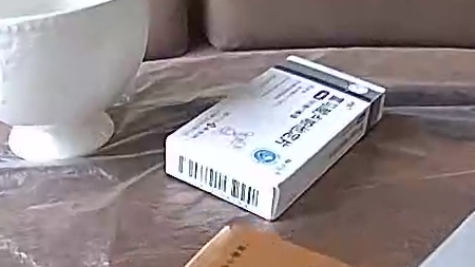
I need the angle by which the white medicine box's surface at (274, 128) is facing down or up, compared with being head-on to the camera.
58 deg up
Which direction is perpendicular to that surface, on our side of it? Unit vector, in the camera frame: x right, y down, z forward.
[0.03, -0.84, -0.54]
